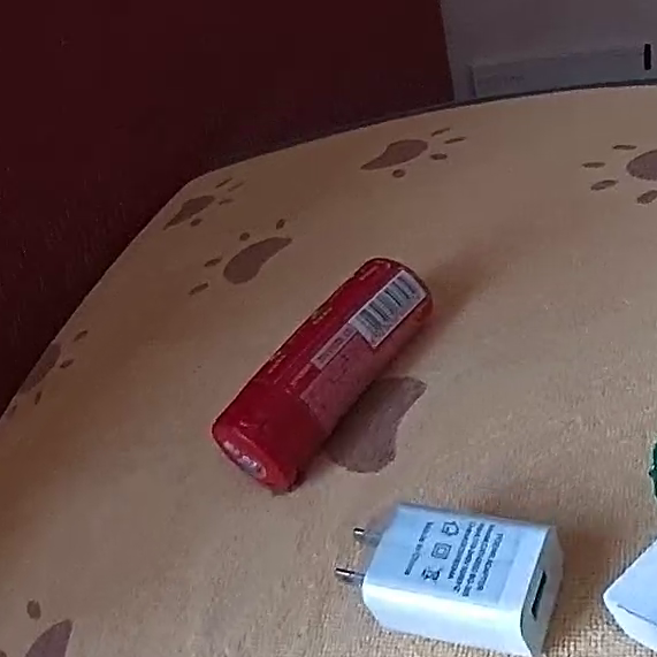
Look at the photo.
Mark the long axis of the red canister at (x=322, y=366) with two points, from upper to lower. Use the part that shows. (x=412, y=270) and (x=239, y=468)
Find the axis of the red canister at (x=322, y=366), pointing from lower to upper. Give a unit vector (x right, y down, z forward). (0.62, -0.62, 0.49)
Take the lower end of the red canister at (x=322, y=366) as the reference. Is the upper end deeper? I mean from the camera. Yes.
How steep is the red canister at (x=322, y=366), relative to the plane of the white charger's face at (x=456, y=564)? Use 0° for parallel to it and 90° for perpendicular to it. 1 degree.
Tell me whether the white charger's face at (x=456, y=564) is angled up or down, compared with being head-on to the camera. Up.
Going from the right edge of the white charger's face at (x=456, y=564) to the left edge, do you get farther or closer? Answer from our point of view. Farther.
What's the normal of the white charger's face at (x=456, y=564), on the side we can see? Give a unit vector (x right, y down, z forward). (-0.37, -0.76, -0.54)
